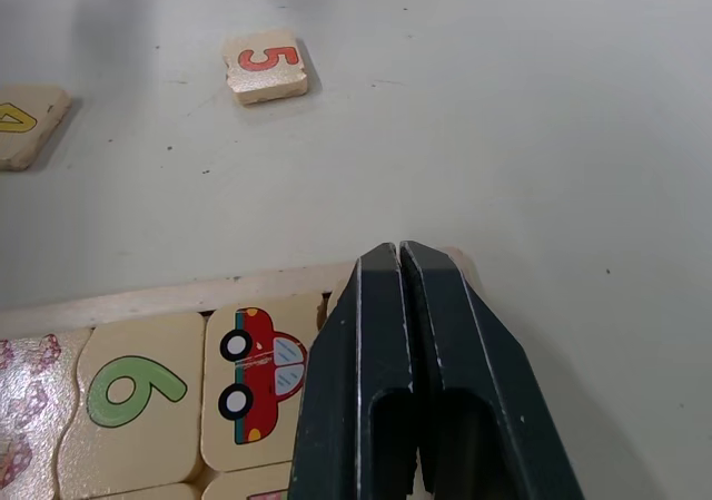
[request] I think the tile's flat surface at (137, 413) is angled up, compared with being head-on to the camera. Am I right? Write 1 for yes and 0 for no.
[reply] 1
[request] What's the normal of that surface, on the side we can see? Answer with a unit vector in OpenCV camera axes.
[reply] [-0.06, -0.54, -0.84]
